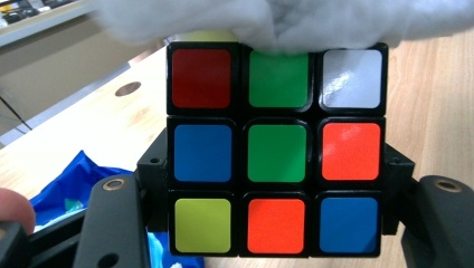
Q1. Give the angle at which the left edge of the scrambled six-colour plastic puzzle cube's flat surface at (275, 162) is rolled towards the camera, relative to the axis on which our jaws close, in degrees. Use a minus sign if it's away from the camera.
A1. -2

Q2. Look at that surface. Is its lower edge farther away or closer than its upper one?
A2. farther away

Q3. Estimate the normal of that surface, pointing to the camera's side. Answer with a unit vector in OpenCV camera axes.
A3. (-0.03, 0.09, -1.00)

